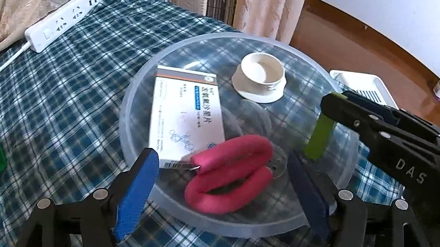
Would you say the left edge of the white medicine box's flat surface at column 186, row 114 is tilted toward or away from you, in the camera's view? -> Toward
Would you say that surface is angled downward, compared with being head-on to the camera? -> No
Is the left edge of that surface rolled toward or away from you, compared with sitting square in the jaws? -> Toward
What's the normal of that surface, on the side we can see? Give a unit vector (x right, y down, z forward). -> x=0.32, y=-0.53, z=-0.78
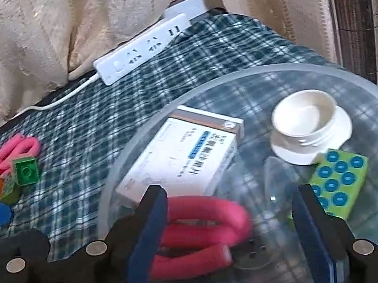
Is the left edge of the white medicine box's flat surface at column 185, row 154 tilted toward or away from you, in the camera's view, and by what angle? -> 15° away
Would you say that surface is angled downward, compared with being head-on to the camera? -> No
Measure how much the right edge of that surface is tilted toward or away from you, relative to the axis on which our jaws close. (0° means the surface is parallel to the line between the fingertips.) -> 5° toward
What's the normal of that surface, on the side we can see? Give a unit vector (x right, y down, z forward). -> x=-0.19, y=-0.65, z=-0.73
